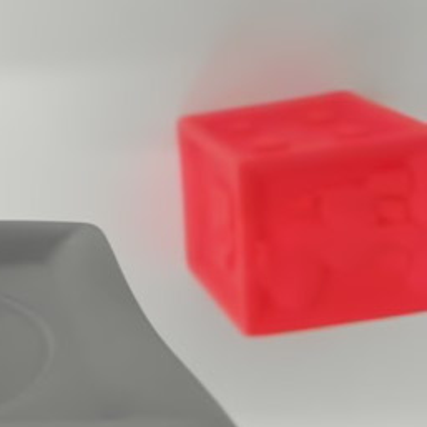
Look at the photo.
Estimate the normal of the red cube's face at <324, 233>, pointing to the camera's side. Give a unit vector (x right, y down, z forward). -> [0.30, 0.30, -0.91]
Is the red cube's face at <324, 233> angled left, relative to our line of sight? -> No
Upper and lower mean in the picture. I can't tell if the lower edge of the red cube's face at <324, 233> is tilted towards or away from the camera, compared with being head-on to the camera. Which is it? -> Away
